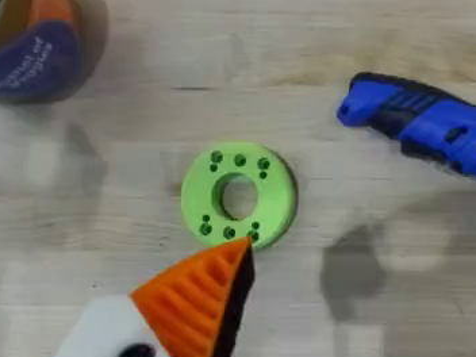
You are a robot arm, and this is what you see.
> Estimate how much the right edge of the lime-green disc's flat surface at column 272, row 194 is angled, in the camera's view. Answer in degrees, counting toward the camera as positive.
14
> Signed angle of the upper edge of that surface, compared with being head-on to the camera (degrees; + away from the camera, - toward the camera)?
5
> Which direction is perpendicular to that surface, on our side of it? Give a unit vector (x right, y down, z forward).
(-0.31, -0.12, -0.94)
